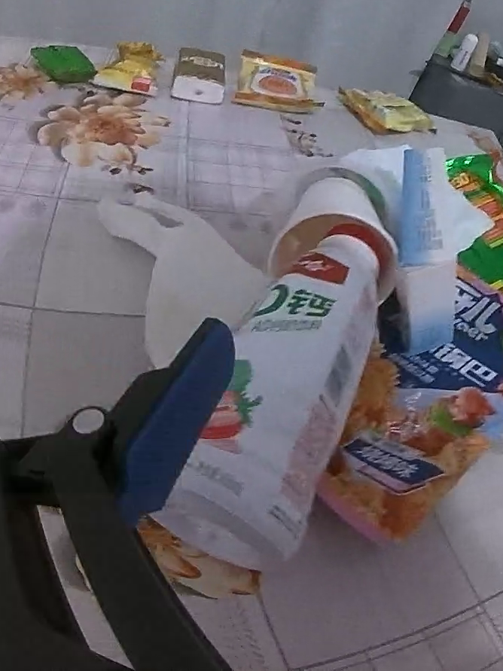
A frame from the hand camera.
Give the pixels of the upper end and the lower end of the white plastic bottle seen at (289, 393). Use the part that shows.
(363, 225) and (220, 559)
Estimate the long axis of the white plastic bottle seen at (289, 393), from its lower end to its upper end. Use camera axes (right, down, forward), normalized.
[0.40, -0.65, 0.65]
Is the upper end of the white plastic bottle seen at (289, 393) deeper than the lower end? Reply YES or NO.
YES
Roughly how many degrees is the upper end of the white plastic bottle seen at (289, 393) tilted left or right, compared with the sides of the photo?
23° right
